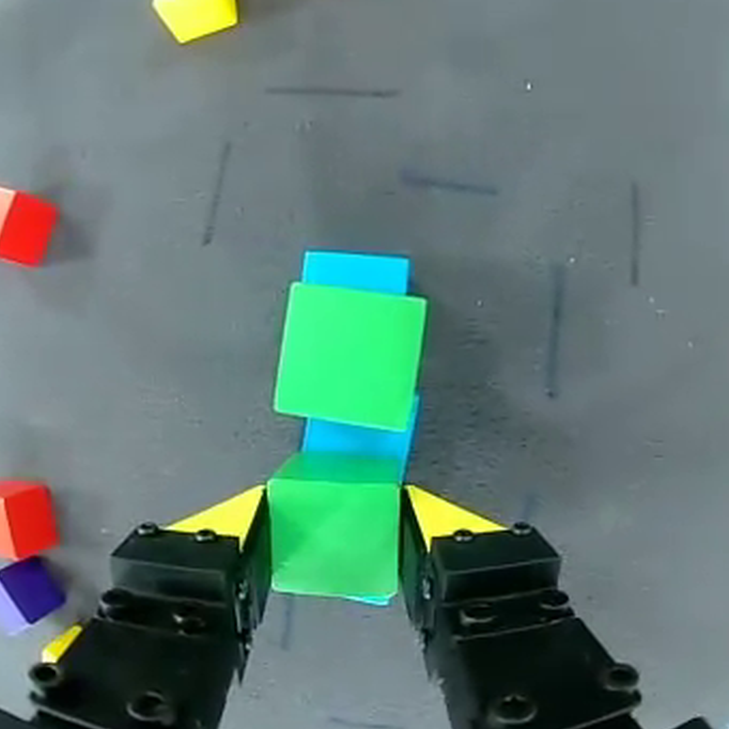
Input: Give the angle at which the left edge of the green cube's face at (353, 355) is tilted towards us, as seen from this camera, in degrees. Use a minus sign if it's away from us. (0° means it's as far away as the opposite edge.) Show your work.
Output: Normal (right, down, forward): (-0.06, 0.06, -1.00)
Result: -5
